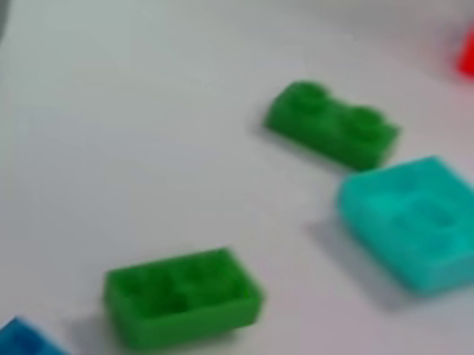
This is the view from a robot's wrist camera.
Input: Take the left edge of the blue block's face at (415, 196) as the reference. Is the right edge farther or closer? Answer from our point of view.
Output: Farther
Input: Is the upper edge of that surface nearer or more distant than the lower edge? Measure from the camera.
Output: More distant
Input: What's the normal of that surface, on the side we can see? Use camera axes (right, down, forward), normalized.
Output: x=0.18, y=-0.72, z=-0.67
